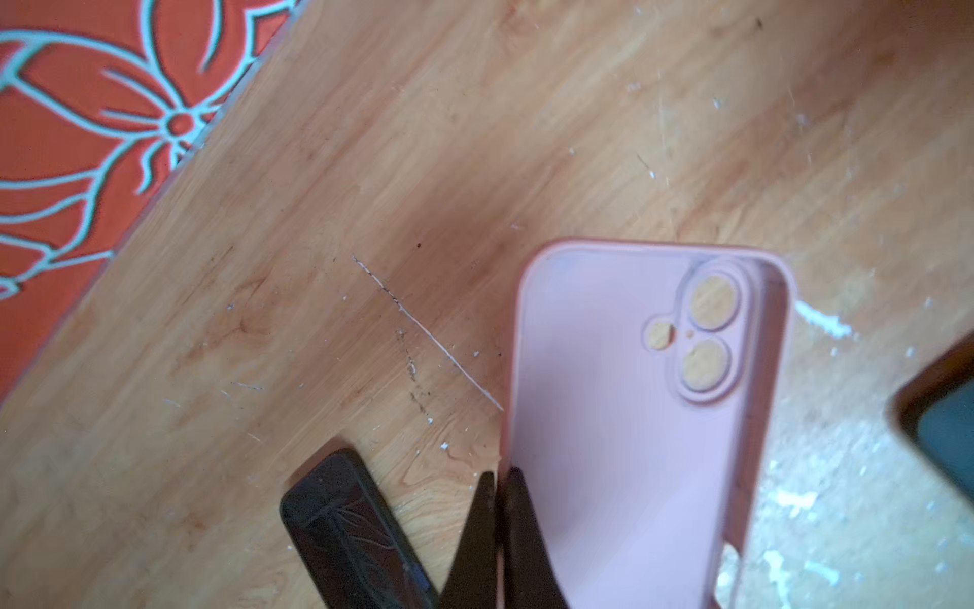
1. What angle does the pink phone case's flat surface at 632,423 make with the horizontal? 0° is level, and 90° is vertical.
23 deg.
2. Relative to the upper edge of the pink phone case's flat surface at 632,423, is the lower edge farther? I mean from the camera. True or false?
True.
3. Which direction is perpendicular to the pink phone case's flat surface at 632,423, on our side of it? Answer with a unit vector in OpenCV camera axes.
x=0.04, y=0.21, z=-0.98
